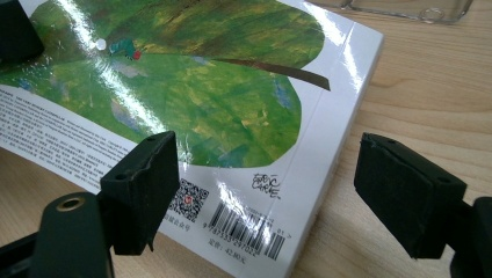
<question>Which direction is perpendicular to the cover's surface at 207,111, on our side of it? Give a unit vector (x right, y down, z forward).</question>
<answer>(-0.07, -0.20, -0.98)</answer>
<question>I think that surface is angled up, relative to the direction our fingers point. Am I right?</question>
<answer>Yes</answer>
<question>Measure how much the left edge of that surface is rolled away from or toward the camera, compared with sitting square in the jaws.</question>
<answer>Away from the camera by 4 degrees</answer>
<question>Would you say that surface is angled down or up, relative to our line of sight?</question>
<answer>Up</answer>
